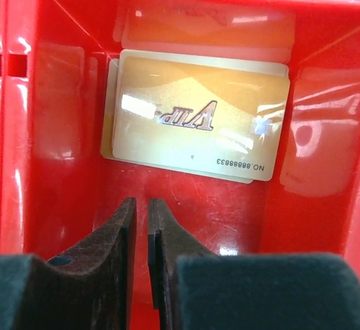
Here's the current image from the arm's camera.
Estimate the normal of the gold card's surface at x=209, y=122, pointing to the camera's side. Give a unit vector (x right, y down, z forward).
x=-0.02, y=0.14, z=-0.99
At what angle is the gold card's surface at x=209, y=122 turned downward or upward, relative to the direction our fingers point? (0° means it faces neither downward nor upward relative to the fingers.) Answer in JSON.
{"direction": "up", "degrees": 42}
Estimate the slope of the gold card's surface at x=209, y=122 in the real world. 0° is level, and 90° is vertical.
1 deg
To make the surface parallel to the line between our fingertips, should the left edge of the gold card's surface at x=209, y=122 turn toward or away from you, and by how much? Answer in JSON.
{"turn": "toward", "degrees": 6}
